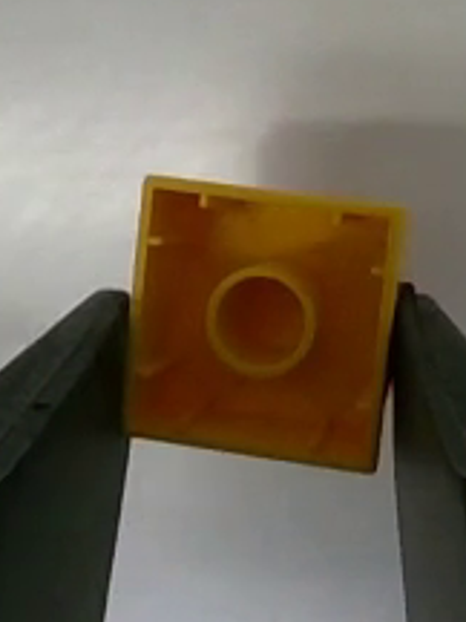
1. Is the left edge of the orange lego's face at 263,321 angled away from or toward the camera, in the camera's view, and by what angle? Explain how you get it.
Normal (right, down, forward): x=-0.13, y=0.04, z=-0.99
Result: away by 6 degrees
